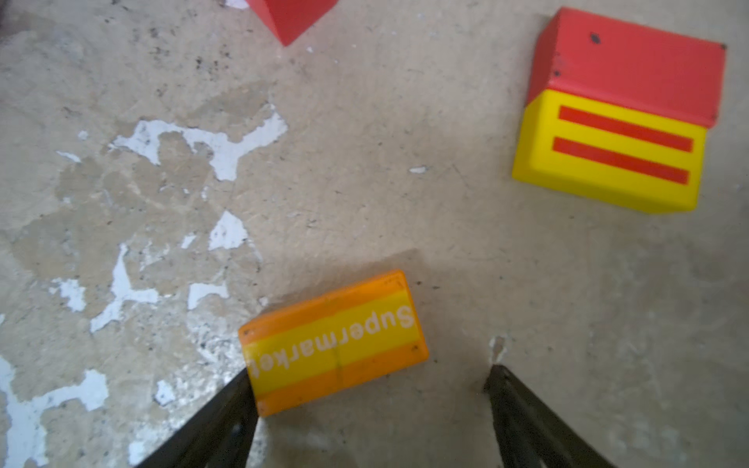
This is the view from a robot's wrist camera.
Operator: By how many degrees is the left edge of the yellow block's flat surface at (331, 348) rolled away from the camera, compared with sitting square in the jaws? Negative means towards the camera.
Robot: 1
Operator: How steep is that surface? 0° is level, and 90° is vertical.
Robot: 2 deg
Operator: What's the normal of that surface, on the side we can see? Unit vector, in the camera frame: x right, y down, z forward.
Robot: [-0.01, -0.04, -1.00]
